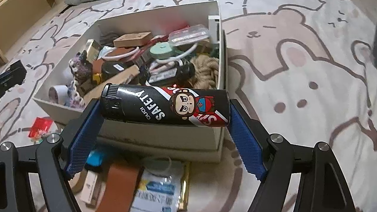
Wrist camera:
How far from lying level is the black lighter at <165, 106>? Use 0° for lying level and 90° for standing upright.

16 deg

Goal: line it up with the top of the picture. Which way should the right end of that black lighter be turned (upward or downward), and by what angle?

turn it 5 deg upward

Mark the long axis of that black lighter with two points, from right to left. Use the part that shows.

<230, 109> and <100, 99>

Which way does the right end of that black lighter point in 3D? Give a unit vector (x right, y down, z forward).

(0.99, 0.06, 0.08)

